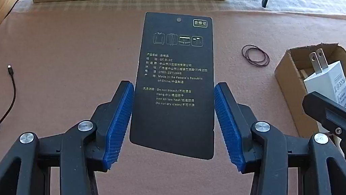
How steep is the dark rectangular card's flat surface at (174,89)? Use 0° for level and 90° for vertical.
16 degrees

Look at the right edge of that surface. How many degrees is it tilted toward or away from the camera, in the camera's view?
0 degrees

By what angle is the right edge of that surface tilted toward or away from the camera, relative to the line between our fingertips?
toward by 1 degree

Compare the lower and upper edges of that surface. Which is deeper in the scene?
upper

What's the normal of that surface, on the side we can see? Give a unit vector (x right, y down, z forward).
[-0.01, -0.23, -0.97]

